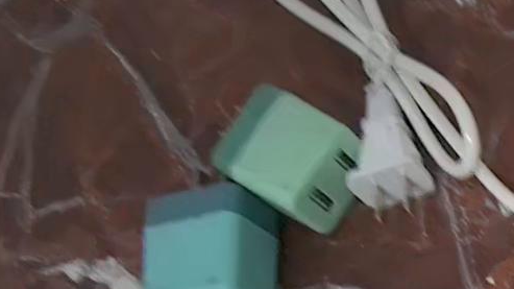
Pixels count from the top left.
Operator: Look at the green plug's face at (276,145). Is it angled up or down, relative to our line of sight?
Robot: up
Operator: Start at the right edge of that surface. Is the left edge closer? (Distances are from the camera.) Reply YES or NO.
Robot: NO
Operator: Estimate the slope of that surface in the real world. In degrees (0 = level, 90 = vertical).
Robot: 2 degrees
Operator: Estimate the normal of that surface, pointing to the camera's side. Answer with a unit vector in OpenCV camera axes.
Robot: x=-0.59, y=-0.51, z=-0.63
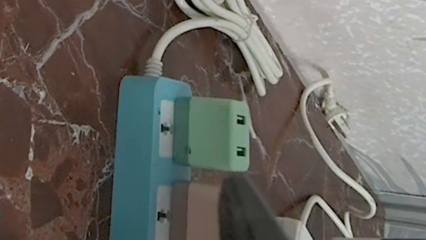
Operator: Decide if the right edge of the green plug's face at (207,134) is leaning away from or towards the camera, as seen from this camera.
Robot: towards
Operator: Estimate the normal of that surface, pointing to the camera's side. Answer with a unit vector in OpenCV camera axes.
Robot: x=-0.48, y=-0.04, z=-0.87
